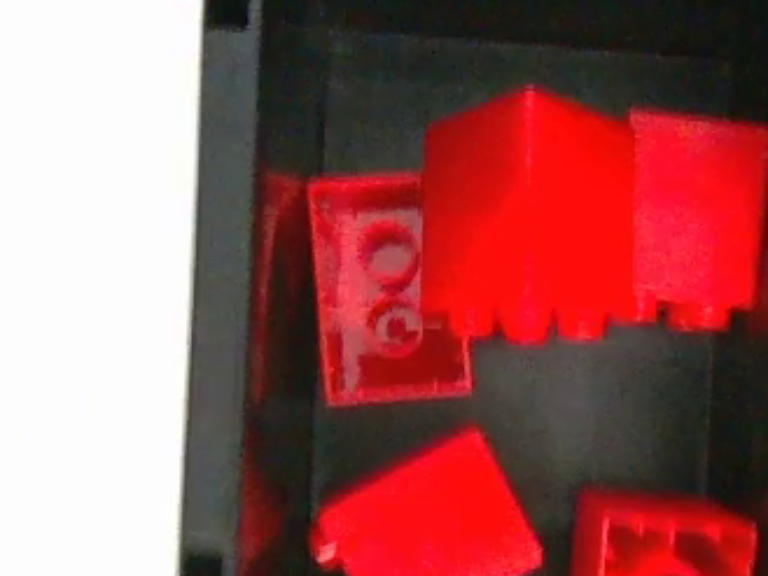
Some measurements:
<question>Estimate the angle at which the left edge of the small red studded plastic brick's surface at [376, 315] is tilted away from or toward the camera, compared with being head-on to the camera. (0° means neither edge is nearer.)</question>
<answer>3° away</answer>
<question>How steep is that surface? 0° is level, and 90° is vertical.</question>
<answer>2°</answer>
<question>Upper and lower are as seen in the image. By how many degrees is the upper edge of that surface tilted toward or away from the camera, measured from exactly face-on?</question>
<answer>4° away</answer>
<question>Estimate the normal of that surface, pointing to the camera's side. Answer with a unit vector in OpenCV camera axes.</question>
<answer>x=-0.04, y=-0.10, z=-0.99</answer>
